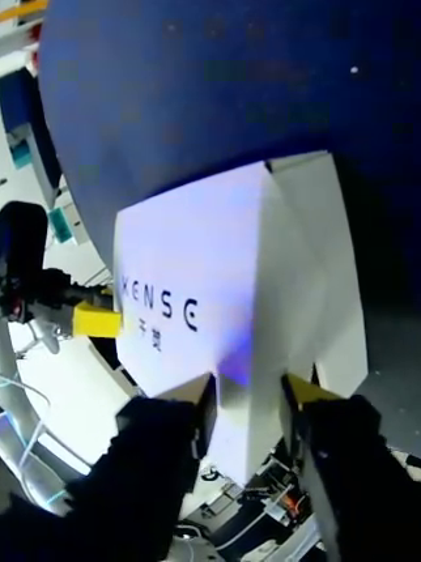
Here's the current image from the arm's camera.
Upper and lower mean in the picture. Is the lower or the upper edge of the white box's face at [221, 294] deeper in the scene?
the lower edge
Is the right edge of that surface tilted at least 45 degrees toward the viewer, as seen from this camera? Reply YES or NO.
YES
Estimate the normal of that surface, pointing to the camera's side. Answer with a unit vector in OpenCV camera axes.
(-0.84, 0.07, -0.54)
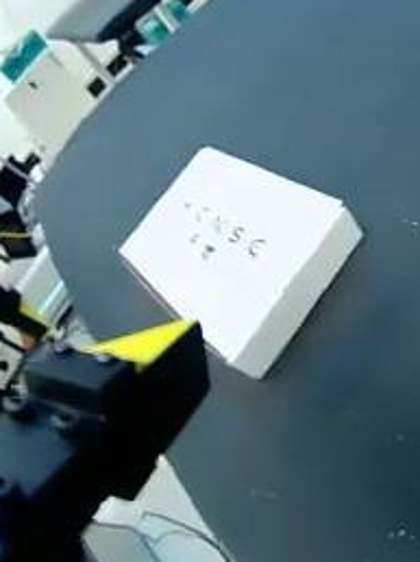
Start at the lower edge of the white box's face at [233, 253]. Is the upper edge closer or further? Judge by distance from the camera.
further
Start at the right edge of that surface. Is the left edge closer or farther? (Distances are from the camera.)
farther
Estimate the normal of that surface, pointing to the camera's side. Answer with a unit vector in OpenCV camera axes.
(-0.60, -0.44, -0.67)
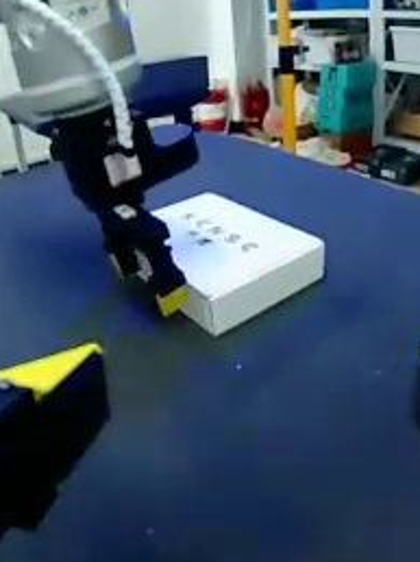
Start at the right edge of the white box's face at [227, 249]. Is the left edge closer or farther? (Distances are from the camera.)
farther
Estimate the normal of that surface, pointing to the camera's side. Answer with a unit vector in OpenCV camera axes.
(-0.11, -0.83, -0.55)
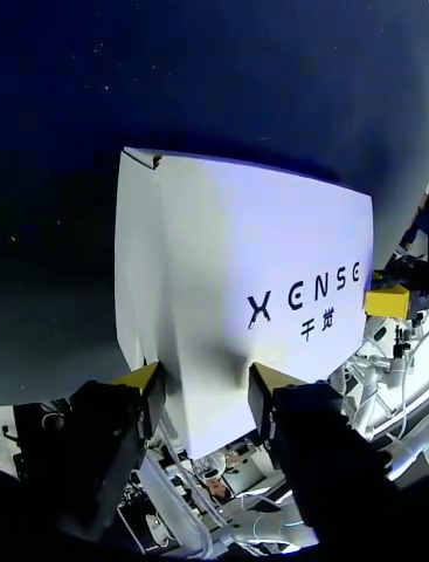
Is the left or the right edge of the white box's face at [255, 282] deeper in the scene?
the right edge
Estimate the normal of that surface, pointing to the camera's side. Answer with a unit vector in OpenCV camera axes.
(0.58, 0.20, -0.79)
